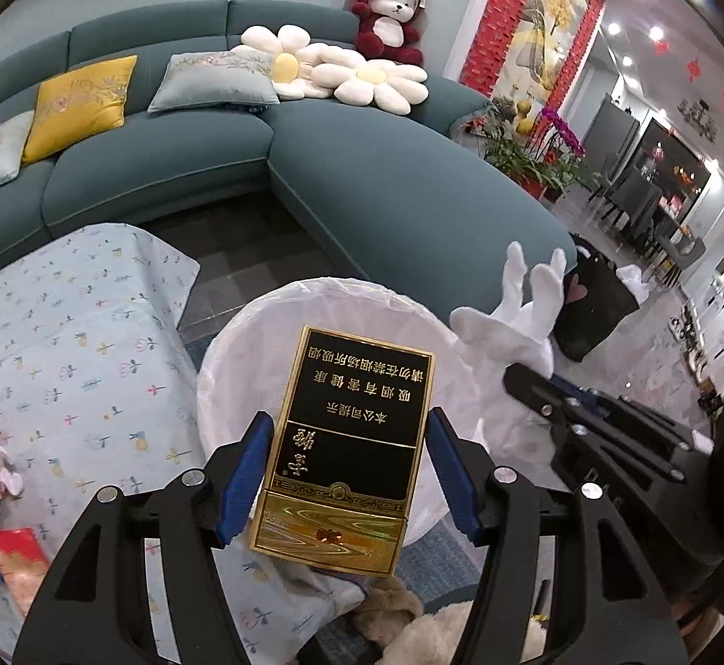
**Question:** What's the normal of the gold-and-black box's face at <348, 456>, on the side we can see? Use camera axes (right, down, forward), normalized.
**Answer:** [0.11, -0.38, -0.92]

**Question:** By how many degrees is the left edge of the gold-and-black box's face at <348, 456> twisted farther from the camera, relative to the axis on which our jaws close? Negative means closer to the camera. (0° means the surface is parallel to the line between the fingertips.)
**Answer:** -3

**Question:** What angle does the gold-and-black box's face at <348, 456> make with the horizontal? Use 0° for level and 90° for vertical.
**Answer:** 17 degrees.

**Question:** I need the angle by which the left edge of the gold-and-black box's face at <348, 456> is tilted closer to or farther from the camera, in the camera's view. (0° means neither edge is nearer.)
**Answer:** Closer to the camera by 4 degrees.

